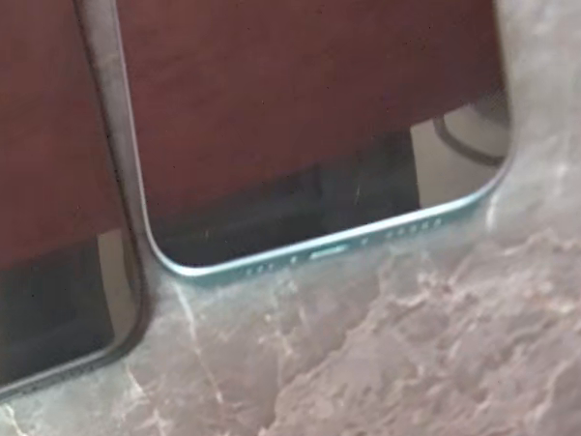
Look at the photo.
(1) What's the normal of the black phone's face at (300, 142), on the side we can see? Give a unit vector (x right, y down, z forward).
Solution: (-0.03, -0.40, -0.92)
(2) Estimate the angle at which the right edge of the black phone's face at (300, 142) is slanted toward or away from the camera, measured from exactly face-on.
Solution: 2° toward.
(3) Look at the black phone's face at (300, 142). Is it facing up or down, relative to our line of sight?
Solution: Up.
